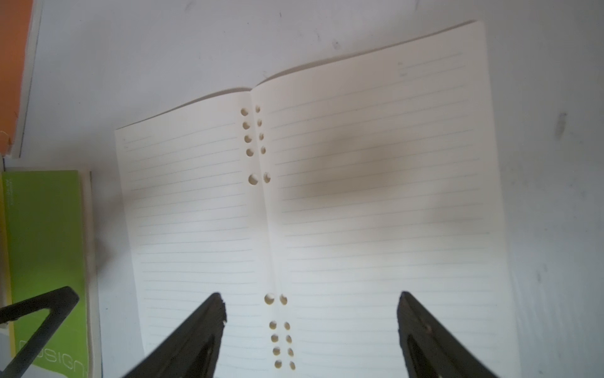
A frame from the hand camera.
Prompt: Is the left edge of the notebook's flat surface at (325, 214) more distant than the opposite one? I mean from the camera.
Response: yes

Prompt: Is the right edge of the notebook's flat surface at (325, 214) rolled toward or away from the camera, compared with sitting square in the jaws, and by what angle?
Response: 14° toward

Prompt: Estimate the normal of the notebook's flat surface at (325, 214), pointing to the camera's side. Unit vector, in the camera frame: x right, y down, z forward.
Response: x=-0.26, y=0.05, z=-0.97

